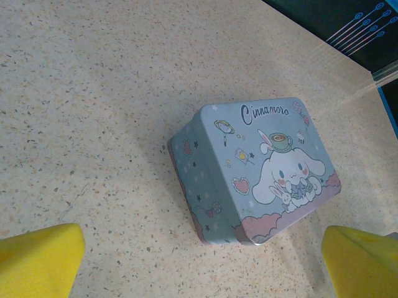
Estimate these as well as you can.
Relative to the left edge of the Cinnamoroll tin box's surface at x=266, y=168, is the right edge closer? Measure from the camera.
No.
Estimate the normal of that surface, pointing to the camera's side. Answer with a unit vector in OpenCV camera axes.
(0.51, -0.35, -0.78)
